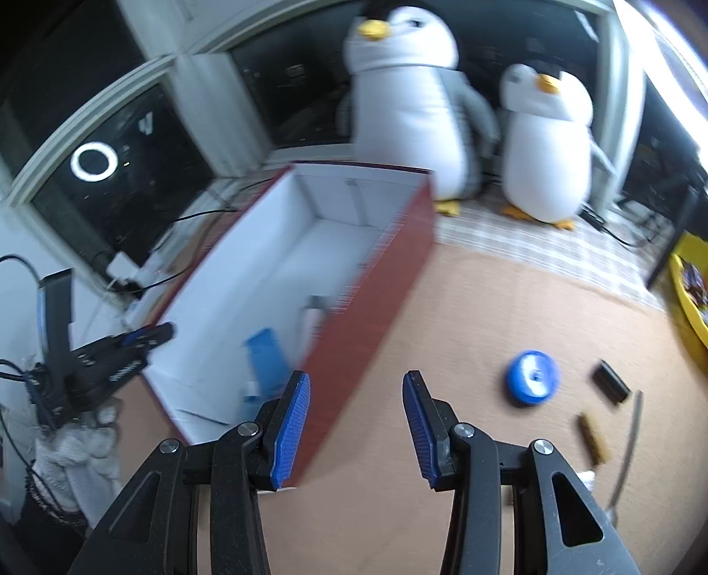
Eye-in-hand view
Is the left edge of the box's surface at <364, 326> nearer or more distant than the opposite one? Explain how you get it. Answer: Normal (right, down, forward): (0.82, 0.31, -0.48)
Result: nearer
